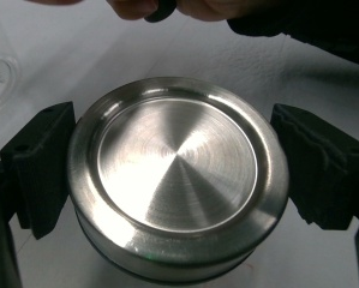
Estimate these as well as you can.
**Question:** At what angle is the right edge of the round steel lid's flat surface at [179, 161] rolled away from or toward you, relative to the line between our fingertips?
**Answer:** 1° away from me.

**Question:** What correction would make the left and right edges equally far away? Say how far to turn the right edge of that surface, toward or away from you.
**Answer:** Turn it 6° toward me.

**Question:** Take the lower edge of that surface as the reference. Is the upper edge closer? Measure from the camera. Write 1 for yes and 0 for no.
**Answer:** 0

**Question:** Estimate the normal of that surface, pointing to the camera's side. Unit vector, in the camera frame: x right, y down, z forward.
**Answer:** (0.10, -0.49, -0.87)

